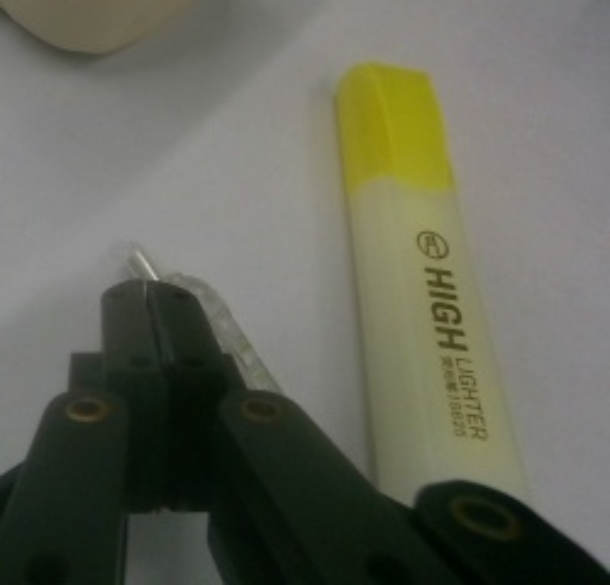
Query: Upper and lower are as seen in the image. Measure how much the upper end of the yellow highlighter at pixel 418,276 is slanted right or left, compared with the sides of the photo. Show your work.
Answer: Ends: upper 379,59; lower 457,504
Result: 10° left
